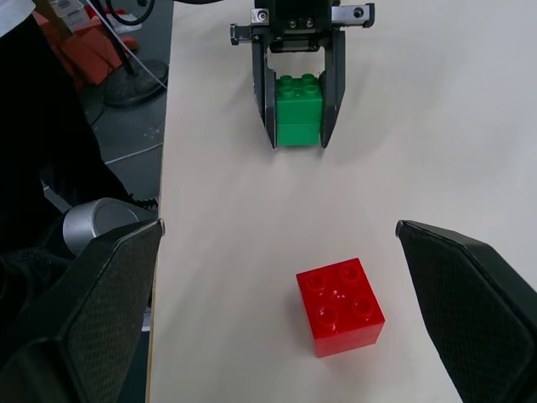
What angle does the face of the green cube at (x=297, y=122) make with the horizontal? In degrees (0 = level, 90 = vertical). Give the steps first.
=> Normal (right, down, forward): x=-0.03, y=0.65, z=-0.76
Up: x=-0.16, y=-0.60, z=-0.79
Result: 78 degrees
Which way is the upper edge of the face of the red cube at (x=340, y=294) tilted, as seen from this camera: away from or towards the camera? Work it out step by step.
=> Normal (right, down, forward): x=-0.17, y=-0.57, z=-0.80
Result: Away from the camera
